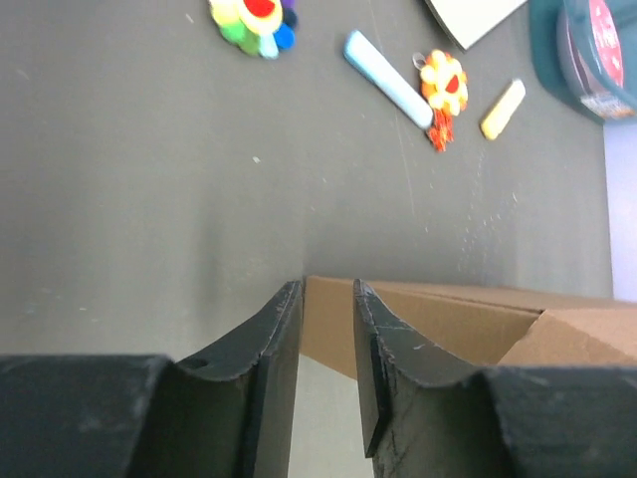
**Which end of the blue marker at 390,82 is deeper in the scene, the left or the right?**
Right.

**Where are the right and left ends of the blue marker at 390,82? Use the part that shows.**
432,124 and 346,39

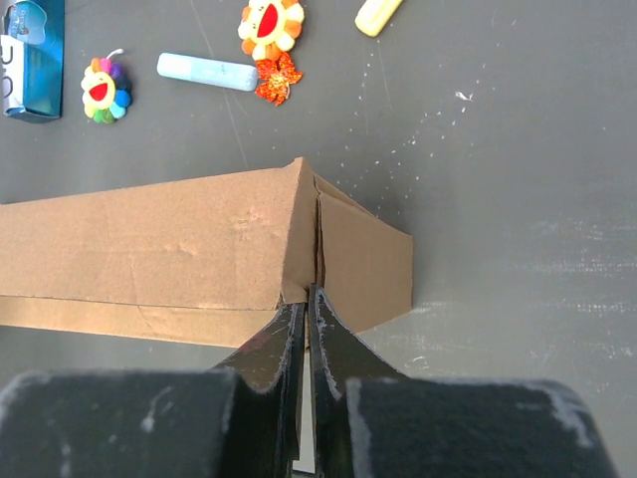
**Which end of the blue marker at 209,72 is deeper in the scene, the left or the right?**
Left.

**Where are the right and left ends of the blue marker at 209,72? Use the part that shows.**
256,80 and 157,63

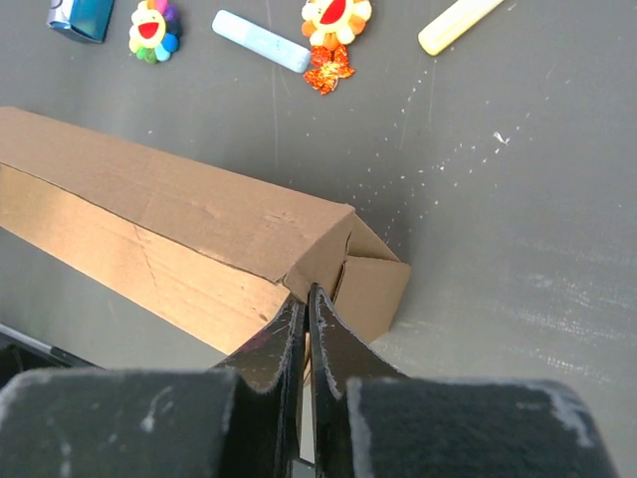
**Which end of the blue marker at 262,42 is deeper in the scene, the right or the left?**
Left.

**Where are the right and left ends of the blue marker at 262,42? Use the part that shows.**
308,64 and 213,18

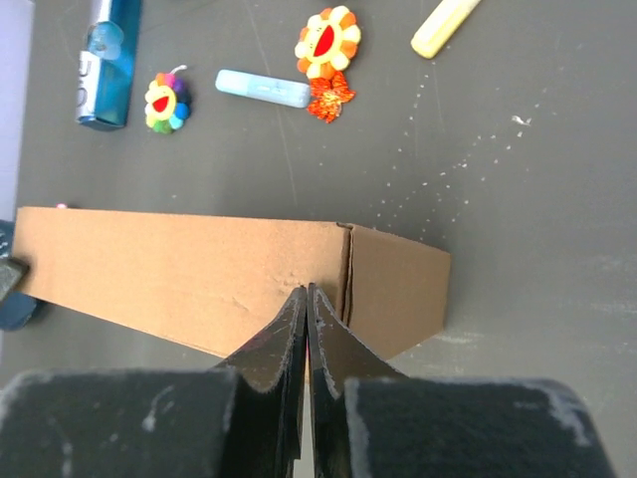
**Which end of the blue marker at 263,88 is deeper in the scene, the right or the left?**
Left.

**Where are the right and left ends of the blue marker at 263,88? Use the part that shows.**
309,97 and 215,80

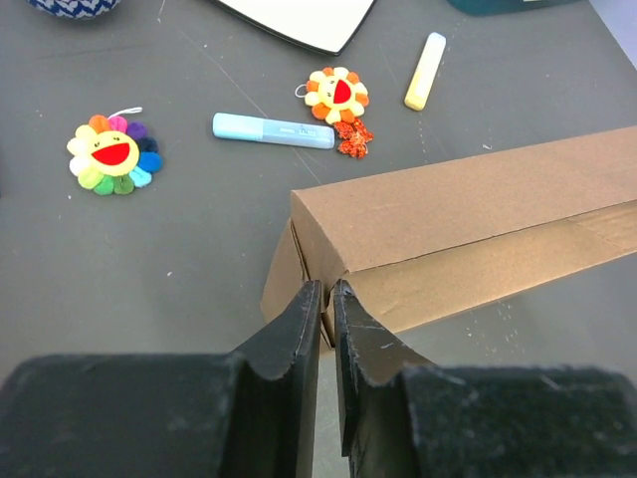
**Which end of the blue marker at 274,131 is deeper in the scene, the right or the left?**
Right.

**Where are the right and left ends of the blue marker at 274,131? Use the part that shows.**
334,139 and 212,124

